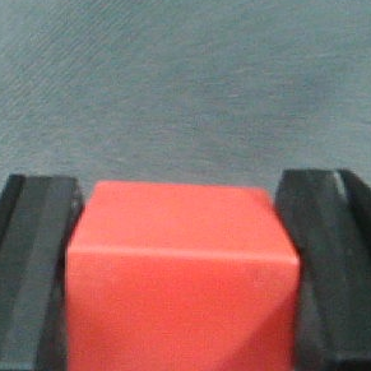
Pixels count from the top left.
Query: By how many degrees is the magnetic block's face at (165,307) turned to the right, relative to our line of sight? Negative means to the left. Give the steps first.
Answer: Normal (right, down, forward): (0.03, 0.49, -0.87)
Result: 0
